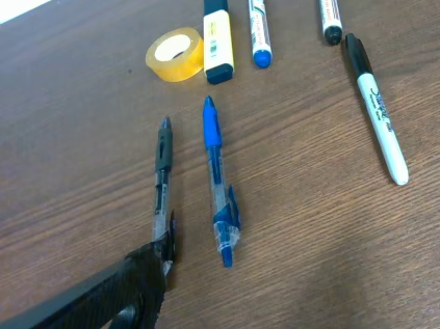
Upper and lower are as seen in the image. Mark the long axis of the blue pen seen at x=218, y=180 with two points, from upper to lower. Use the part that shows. x=205, y=97 and x=233, y=266
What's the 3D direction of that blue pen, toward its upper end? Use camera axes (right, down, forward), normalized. (-0.14, -0.81, 0.57)
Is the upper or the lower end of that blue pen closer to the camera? lower
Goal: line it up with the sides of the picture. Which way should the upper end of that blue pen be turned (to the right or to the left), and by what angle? turn it 10 deg right
